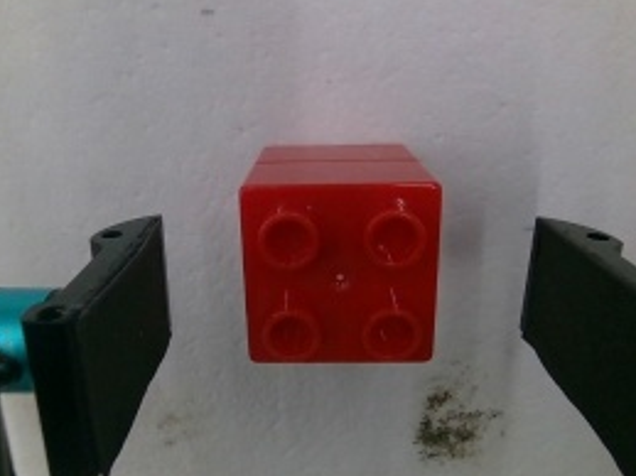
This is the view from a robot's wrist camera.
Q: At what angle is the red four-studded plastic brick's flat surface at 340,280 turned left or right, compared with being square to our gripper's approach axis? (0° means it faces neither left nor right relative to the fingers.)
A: 2 degrees left
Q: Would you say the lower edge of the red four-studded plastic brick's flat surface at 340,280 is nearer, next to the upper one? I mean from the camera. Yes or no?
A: No
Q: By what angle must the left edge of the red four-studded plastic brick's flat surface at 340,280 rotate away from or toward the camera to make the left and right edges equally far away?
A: Turn it 3 degrees away from the camera
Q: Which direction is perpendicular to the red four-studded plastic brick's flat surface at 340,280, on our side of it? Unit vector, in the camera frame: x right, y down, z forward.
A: x=0.01, y=0.29, z=-0.96
